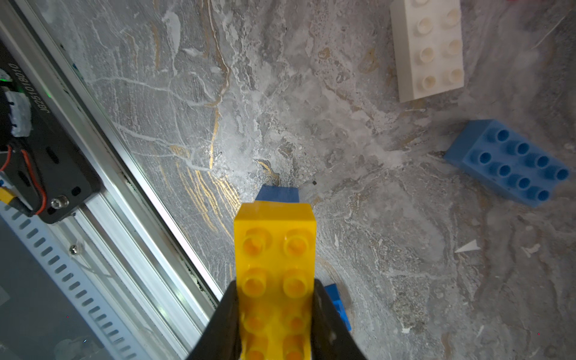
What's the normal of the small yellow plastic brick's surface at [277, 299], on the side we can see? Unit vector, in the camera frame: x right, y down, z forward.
(0.03, 0.12, -0.99)
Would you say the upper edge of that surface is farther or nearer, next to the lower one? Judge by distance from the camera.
Nearer
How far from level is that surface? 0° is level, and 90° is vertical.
7°
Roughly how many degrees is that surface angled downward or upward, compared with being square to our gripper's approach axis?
20° up
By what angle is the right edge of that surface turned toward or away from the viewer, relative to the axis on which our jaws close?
1° toward
